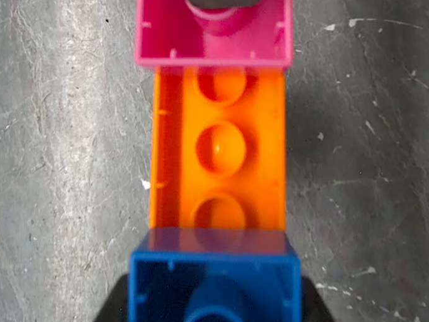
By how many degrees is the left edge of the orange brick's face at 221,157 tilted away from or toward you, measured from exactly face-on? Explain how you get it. Normal (right, down, forward): (-0.11, 0.11, -0.99)
Result: 5° away from me.
